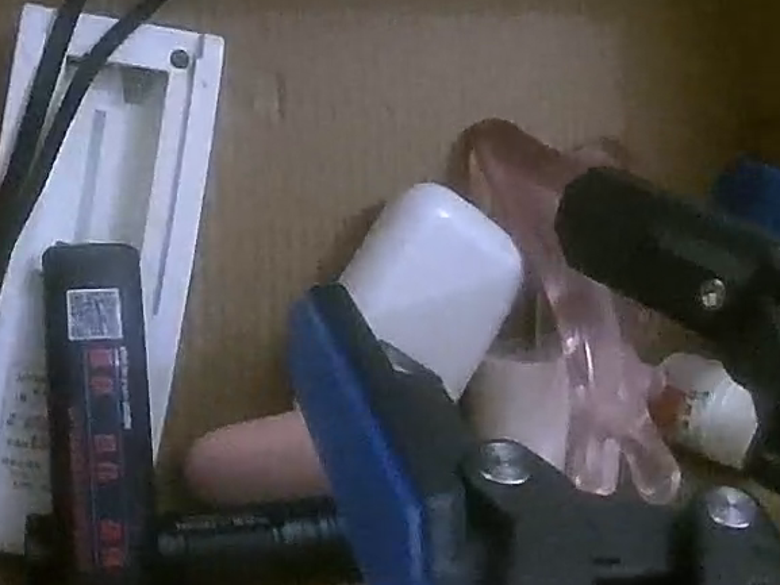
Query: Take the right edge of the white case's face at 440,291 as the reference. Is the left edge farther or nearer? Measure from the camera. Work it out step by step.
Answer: Normal (right, down, forward): (0.42, 0.04, -0.91)
Result: Nearer.
